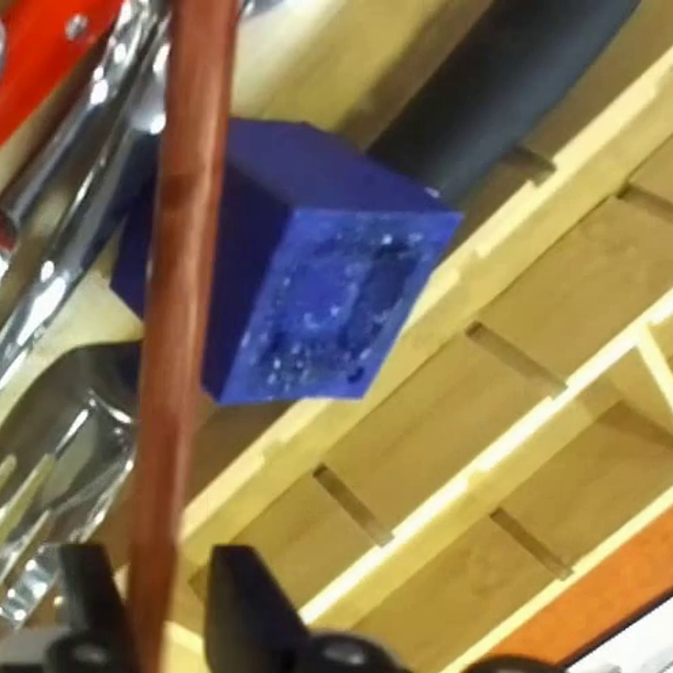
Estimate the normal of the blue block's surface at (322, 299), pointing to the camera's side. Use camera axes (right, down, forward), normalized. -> x=0.57, y=0.50, z=-0.65
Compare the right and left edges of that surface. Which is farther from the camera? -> The right edge
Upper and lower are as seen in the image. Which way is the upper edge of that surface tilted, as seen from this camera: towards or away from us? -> Towards us
